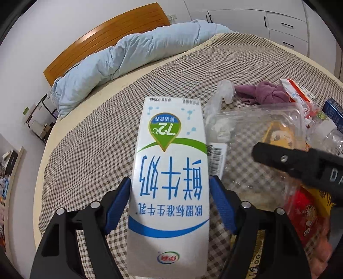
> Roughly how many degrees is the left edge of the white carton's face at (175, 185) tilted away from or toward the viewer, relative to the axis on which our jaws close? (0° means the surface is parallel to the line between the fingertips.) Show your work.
Normal (right, down, forward): [0.02, -0.51, -0.86]
Line between the fingertips: [1.00, 0.01, 0.02]
Result: 0°
